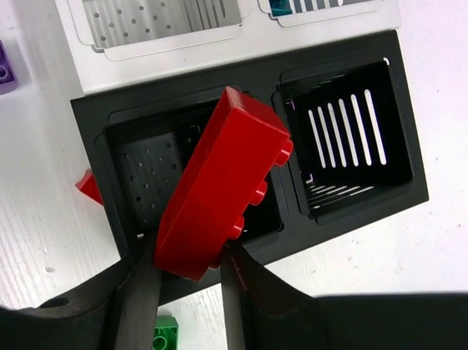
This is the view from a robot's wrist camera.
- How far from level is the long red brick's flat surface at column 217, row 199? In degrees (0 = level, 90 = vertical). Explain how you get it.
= Normal (right, down, forward): [0.07, 0.40, -0.91]
Up: [0.35, -0.02, -0.94]
Result: 29 degrees.
